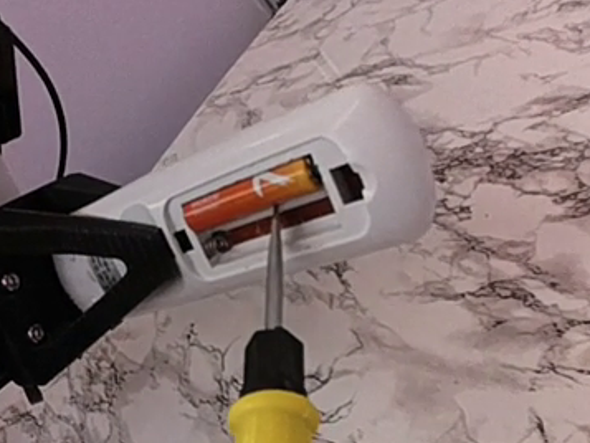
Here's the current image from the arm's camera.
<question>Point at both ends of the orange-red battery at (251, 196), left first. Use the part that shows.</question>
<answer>(186, 221) and (317, 172)</answer>
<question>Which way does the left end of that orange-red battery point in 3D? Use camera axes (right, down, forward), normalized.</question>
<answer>[-0.85, 0.28, 0.44]</answer>
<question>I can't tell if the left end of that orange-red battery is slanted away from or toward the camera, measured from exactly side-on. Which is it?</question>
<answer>Away.</answer>
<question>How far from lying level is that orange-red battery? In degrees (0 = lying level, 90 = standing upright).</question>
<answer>2 degrees.</answer>
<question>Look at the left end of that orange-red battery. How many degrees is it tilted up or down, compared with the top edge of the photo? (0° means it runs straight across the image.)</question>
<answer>Down by 21 degrees.</answer>
